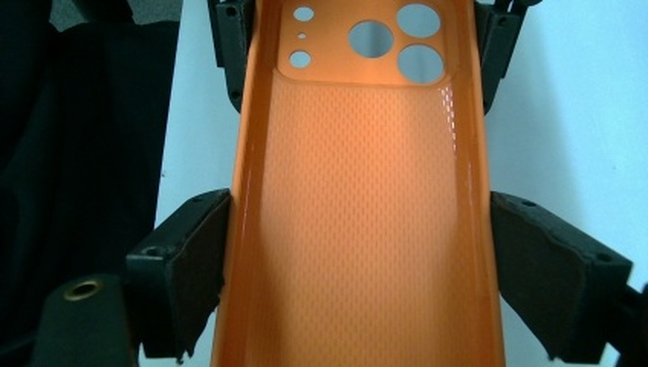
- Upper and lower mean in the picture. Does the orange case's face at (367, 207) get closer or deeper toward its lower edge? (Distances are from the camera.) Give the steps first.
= Normal (right, down, forward): (-0.01, -0.27, -0.96)
Result: Closer
